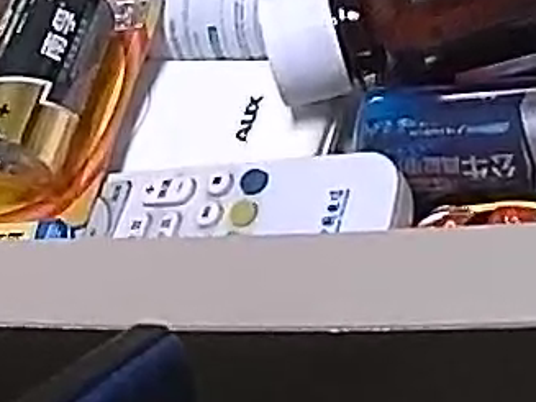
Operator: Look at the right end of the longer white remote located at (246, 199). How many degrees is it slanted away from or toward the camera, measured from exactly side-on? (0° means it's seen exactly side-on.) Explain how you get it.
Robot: Ends: right (410, 189); left (82, 207)
Axis, left to right (right, down, forward): x=0.83, y=-0.05, z=-0.56
Result: toward the camera by 35 degrees
